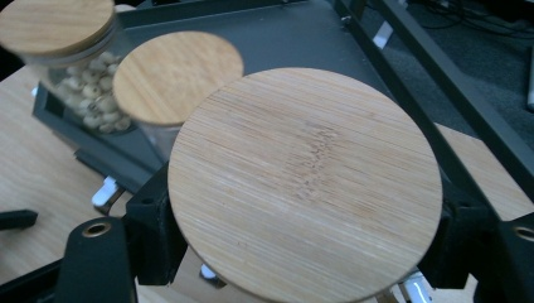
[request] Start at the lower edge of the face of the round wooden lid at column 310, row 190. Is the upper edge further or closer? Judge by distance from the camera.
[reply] Further.
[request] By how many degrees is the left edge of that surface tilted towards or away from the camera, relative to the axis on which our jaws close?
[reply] 1° away.
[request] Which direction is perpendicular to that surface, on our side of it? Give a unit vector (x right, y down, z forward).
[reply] [-0.01, -0.44, -0.90]
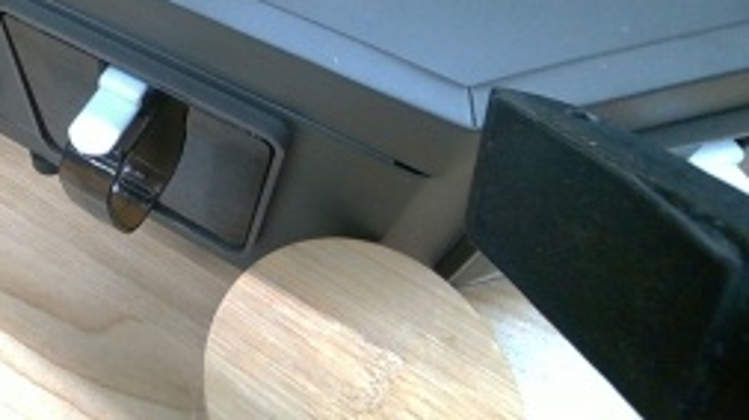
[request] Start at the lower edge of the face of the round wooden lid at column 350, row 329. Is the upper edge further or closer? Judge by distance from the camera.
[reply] Further.
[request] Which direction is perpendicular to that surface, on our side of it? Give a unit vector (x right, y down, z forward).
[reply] [0.25, -0.41, -0.88]
